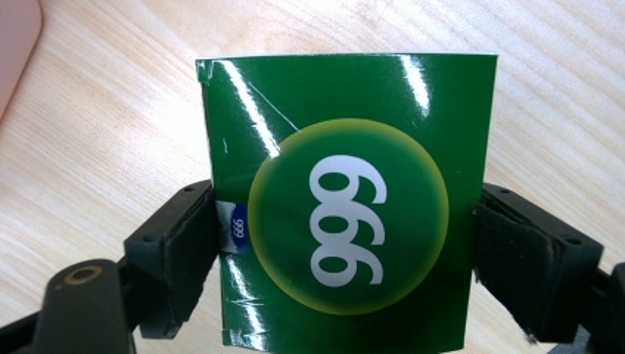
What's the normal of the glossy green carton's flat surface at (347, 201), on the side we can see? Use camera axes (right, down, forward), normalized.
x=-0.06, y=0.21, z=-0.98
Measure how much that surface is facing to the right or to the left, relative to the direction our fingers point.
4° left
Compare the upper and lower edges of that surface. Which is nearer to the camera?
upper
